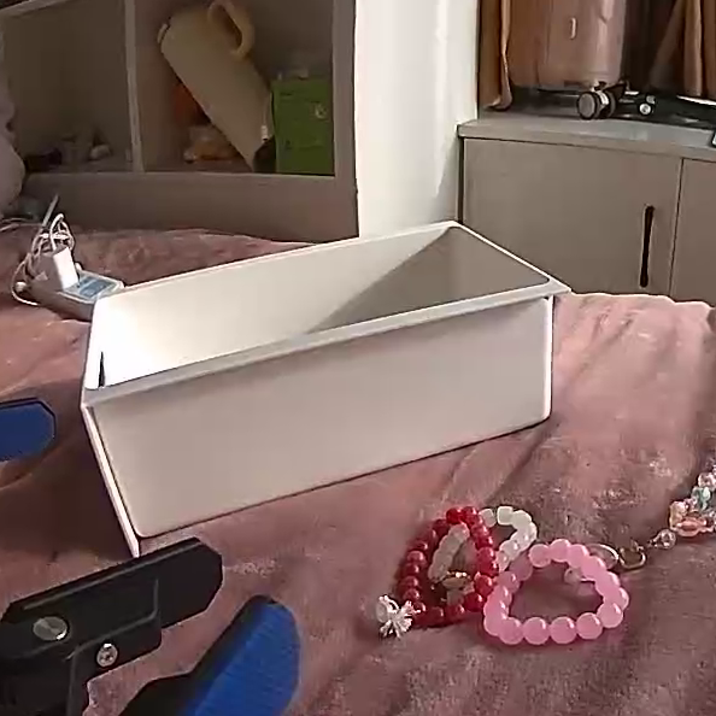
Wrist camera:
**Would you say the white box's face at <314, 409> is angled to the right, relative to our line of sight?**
yes

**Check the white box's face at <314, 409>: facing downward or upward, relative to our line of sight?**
down

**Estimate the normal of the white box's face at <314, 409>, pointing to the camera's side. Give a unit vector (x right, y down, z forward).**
(0.30, 0.45, -0.84)

